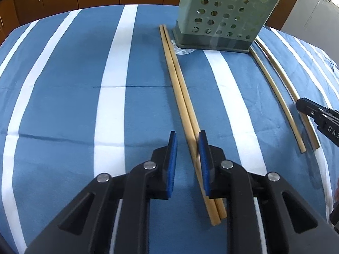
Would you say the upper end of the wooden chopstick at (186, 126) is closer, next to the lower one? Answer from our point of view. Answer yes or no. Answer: no
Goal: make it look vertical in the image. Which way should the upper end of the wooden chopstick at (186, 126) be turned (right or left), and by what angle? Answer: turn it right by 15 deg
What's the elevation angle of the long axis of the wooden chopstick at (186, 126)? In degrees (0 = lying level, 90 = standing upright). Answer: 1 deg
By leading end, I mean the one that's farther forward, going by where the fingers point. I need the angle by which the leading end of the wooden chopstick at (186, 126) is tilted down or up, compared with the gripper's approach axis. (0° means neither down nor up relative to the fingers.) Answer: up by 43 deg
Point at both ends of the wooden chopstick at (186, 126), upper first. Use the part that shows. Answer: (160, 25) and (214, 225)
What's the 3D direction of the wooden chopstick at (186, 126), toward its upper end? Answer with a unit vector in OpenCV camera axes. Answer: x=-0.19, y=-0.91, z=0.37
